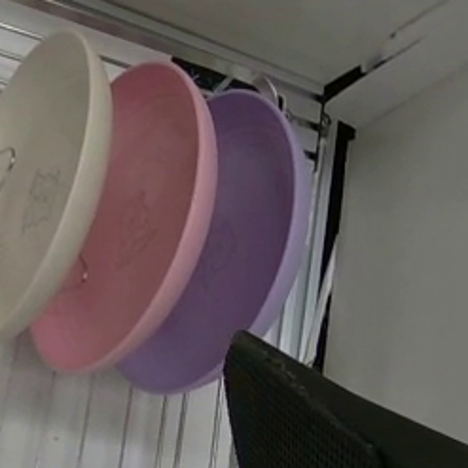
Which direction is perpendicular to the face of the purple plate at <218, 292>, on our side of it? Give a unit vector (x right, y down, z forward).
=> (-0.73, -0.38, -0.57)
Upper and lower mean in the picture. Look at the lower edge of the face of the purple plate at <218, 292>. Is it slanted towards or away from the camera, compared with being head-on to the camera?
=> towards
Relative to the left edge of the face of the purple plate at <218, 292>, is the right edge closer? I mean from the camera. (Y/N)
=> Y
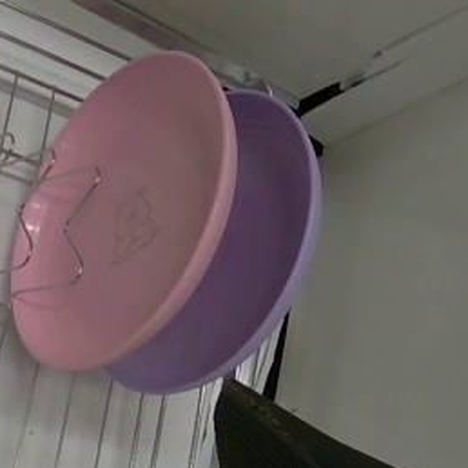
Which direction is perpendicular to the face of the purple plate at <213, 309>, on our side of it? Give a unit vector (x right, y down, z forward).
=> (-0.65, -0.43, -0.62)
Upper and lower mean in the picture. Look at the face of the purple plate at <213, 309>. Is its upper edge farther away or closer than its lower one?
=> farther away
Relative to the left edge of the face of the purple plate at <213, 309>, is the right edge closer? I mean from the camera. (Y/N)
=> Y
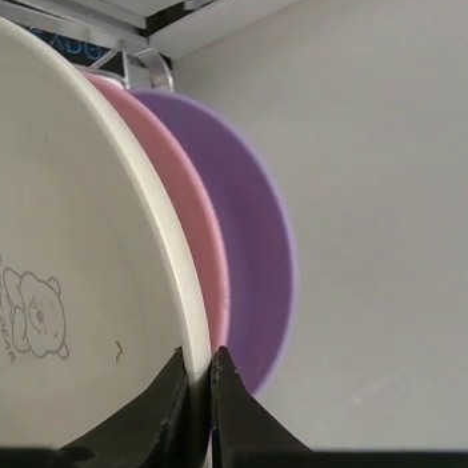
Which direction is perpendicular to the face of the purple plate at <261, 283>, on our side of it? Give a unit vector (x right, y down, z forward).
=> (-0.60, -0.02, -0.80)
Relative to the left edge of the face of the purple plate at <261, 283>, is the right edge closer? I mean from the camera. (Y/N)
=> Y
